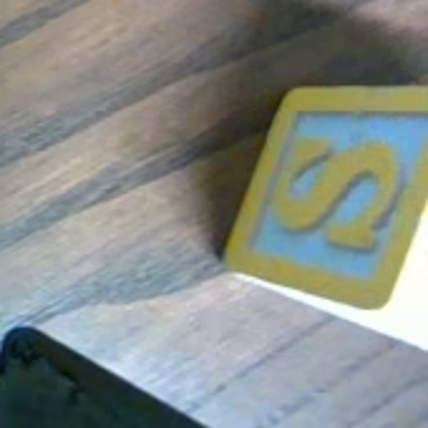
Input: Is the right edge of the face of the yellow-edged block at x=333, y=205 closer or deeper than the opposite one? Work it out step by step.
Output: Normal (right, down, forward): [-0.78, -0.31, -0.54]
Result: Closer.
